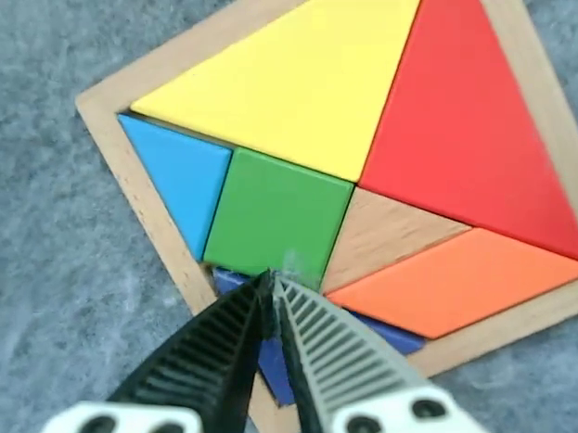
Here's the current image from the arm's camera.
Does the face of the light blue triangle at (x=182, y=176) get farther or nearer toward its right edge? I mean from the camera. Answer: nearer
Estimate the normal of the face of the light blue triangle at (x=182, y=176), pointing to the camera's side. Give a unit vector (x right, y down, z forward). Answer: x=-0.13, y=0.13, z=-0.98
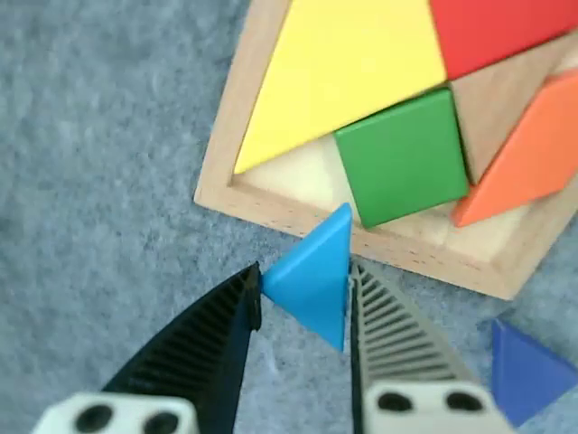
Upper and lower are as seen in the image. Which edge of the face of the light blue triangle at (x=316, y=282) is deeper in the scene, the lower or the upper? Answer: lower
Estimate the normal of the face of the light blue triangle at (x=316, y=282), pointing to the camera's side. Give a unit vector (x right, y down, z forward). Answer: x=-0.02, y=0.48, z=-0.88
